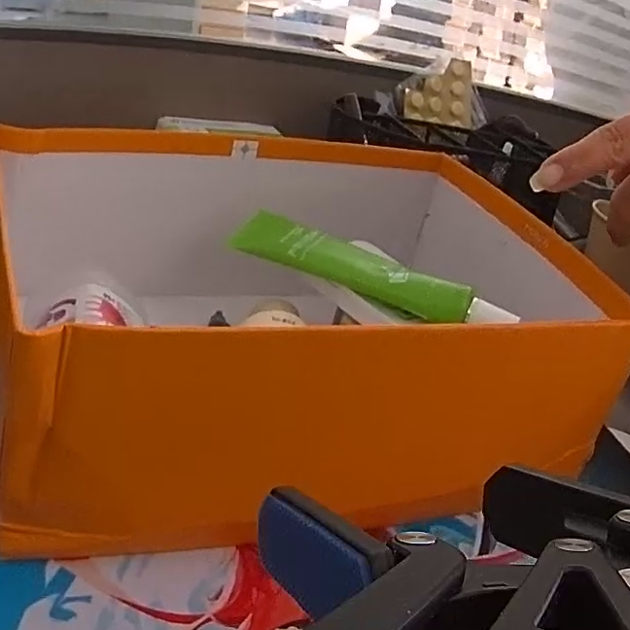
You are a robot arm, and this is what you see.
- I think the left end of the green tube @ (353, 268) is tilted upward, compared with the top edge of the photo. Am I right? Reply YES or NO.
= YES
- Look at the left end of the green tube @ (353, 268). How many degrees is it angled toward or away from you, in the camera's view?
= 21° away
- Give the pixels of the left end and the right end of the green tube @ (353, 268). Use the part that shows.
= (236, 222) and (468, 316)
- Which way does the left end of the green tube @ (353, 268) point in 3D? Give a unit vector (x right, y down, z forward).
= (-0.85, -0.37, 0.38)
